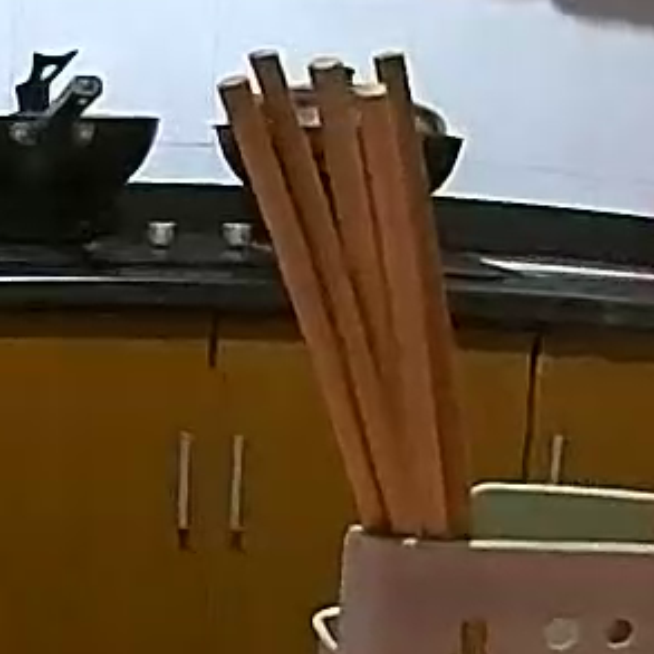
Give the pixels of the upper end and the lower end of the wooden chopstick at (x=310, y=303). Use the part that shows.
(x=234, y=77) and (x=380, y=533)

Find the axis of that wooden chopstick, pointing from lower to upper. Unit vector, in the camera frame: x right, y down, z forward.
(-0.26, -0.87, -0.41)

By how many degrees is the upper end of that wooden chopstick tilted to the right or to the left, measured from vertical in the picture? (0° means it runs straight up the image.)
left by 18 degrees

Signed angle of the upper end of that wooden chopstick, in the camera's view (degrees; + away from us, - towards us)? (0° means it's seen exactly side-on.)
-24

